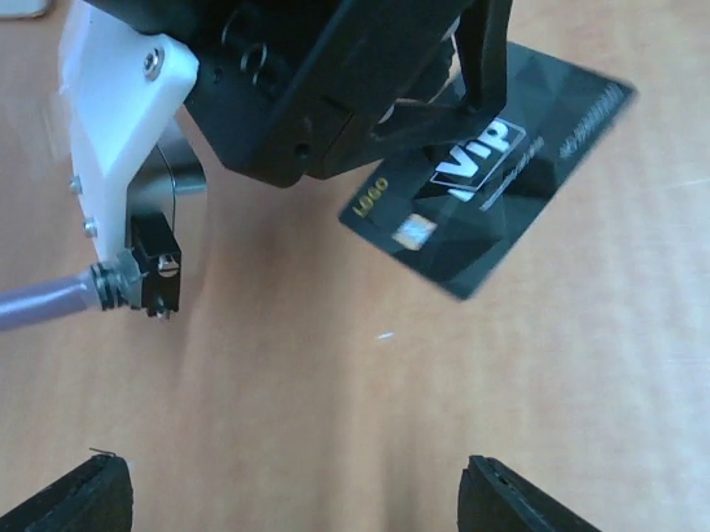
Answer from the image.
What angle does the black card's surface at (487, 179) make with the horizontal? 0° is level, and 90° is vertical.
0°

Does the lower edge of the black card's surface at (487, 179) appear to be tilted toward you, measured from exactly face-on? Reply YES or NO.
YES

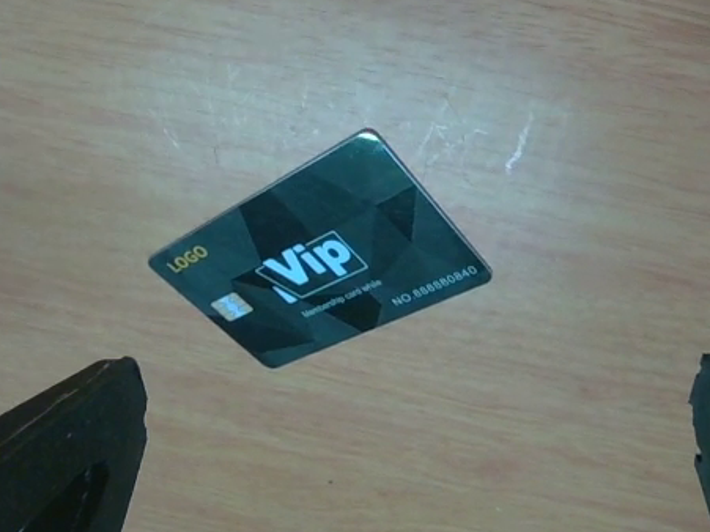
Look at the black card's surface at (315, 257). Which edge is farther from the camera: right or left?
left

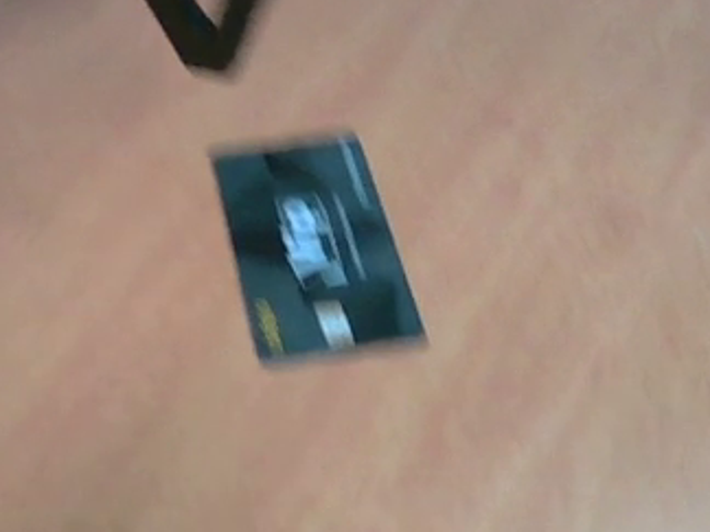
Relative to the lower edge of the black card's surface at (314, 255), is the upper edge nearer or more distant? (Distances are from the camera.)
more distant

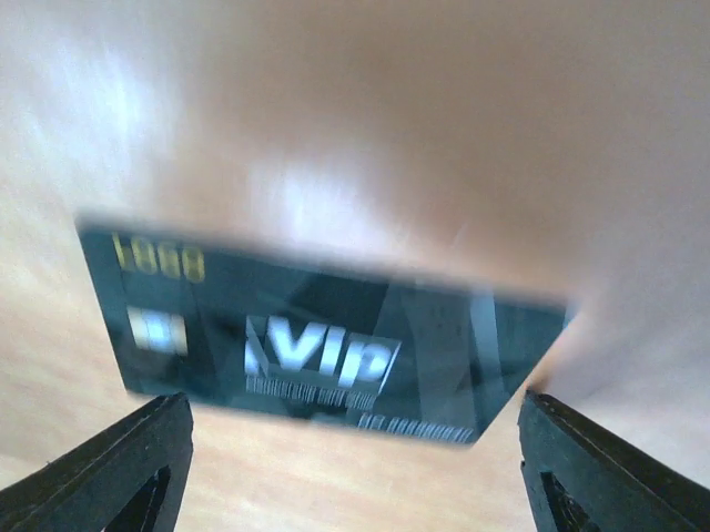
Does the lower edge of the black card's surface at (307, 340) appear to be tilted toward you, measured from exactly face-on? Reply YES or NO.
NO

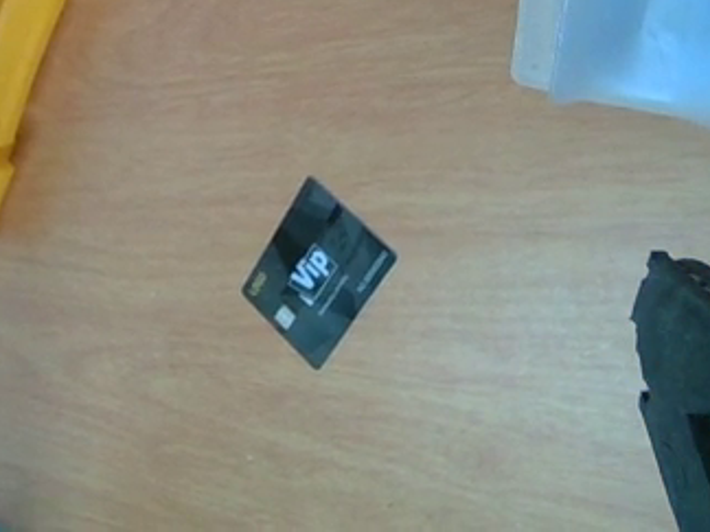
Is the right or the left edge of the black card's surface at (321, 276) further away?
left

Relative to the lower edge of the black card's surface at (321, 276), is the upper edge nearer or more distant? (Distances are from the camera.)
nearer

